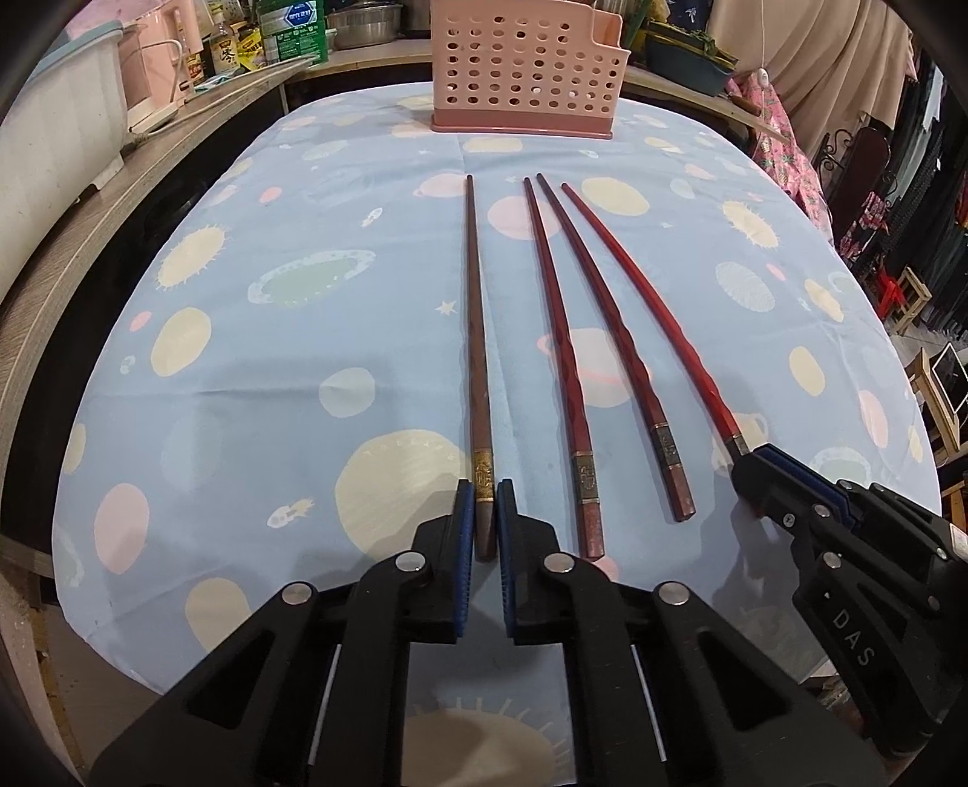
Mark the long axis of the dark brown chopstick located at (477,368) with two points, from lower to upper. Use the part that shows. (487,561) and (469,175)
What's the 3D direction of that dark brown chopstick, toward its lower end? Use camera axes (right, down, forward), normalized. (0.05, 0.87, -0.50)
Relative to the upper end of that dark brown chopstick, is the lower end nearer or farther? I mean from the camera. Nearer.
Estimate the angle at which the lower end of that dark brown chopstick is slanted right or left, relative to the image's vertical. Right by 3°.
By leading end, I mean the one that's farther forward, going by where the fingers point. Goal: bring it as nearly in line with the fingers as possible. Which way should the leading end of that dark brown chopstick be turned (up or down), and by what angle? Turn it down by 45°.
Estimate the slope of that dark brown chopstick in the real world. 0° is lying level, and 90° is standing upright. 1°.
